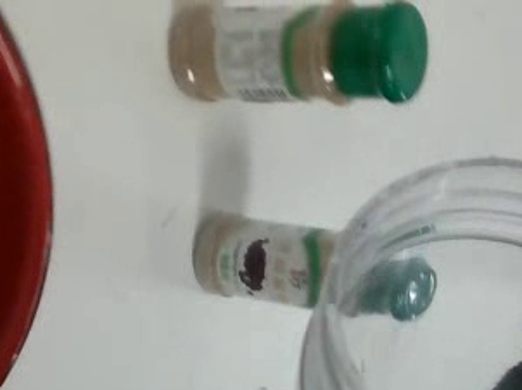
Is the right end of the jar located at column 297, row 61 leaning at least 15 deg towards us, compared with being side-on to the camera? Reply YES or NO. YES
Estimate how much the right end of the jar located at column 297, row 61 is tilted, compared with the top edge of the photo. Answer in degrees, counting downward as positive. -1
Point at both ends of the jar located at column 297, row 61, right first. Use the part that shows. column 426, row 59 and column 169, row 63
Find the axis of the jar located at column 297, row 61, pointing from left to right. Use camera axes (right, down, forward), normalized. x=0.83, y=0.05, z=-0.56
